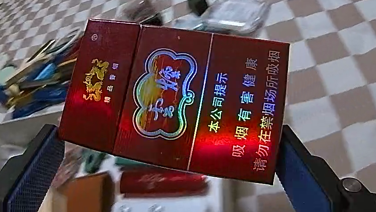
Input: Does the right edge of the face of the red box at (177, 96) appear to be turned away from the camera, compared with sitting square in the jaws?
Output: No
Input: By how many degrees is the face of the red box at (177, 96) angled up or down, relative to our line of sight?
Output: 9 degrees up
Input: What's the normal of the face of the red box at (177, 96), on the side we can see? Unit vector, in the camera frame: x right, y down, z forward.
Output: x=-0.10, y=-0.11, z=-0.99
